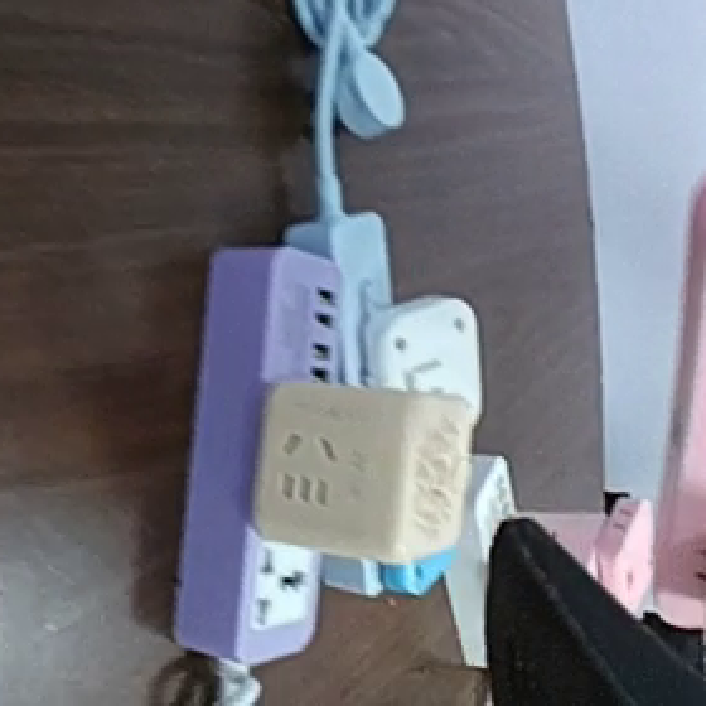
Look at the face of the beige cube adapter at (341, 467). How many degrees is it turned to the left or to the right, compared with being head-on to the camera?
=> Left by 28°.
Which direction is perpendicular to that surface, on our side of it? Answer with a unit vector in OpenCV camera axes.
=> (-0.46, -0.08, -0.88)
